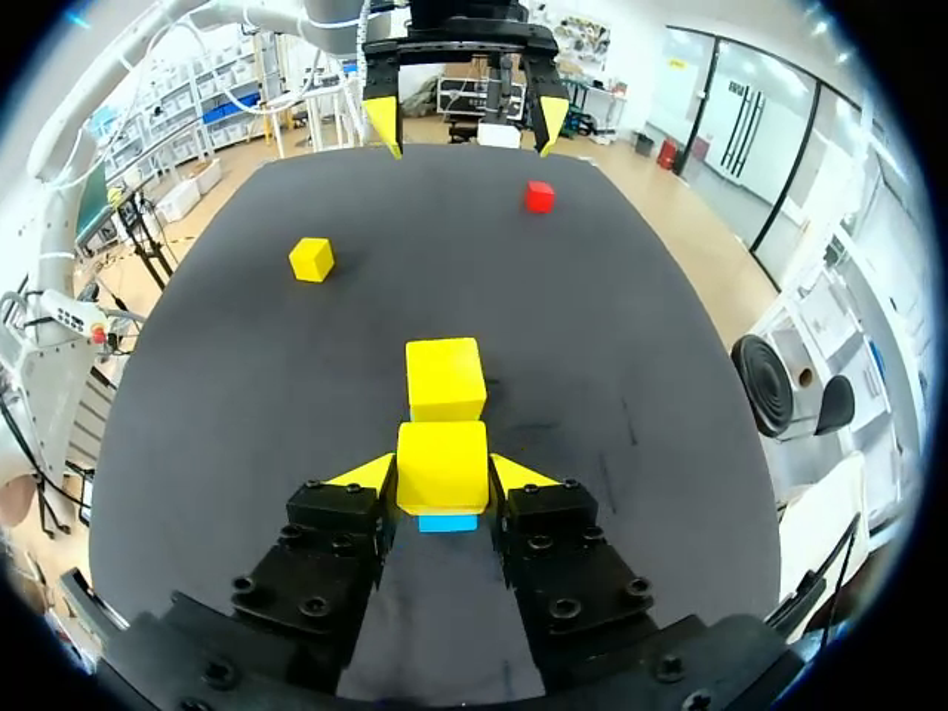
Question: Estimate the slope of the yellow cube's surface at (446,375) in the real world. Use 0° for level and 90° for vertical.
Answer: 1 deg

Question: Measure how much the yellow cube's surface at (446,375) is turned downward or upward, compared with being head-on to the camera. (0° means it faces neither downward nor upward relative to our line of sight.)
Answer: Upward by 30 deg

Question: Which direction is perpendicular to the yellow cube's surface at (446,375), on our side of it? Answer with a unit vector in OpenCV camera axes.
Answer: x=0.10, y=-0.56, z=-0.82

